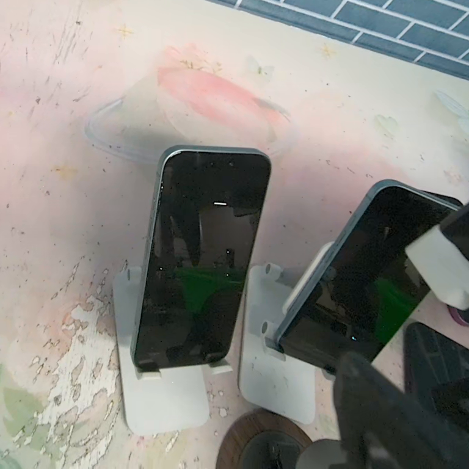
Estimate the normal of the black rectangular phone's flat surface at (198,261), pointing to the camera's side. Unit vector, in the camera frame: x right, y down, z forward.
[0.44, 0.50, -0.75]
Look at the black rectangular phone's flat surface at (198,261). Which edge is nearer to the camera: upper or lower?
Upper
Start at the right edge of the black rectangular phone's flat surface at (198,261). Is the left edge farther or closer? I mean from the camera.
Closer
